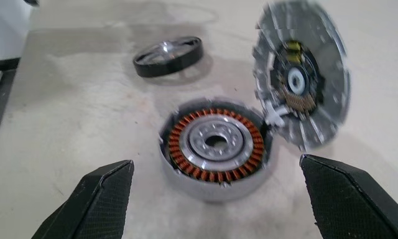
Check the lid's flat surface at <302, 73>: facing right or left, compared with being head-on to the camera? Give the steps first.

Normal (right, down, forward): x=-0.81, y=0.37, z=-0.46
Result: Left

